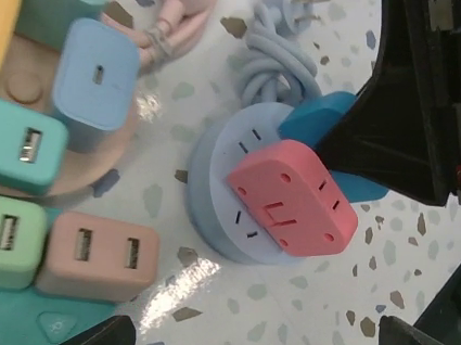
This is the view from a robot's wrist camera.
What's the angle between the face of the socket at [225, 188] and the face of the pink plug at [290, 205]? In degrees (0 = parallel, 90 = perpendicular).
84 degrees
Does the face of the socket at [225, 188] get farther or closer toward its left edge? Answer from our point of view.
closer
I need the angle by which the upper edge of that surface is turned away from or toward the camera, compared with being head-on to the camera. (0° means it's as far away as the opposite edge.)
away by 5 degrees
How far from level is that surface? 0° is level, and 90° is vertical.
7 degrees
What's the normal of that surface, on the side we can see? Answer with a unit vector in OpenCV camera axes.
[0.51, -0.11, -0.85]
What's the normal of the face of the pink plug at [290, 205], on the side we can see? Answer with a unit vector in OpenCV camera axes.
[-0.56, 0.64, -0.53]
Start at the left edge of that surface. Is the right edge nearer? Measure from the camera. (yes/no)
yes
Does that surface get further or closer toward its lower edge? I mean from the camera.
further
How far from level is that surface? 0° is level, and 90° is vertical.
85 degrees
